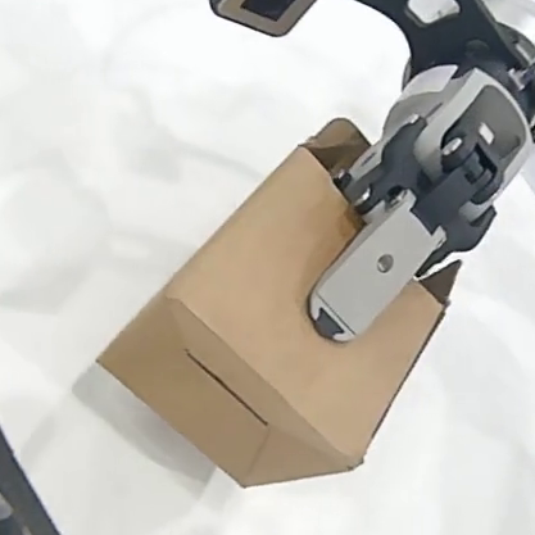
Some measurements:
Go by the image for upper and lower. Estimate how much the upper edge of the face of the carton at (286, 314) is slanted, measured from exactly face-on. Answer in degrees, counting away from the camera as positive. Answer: 21
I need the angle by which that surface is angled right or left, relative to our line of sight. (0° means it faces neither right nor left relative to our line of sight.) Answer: 36 degrees right
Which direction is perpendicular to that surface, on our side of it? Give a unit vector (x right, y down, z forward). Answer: [0.54, -0.35, -0.77]
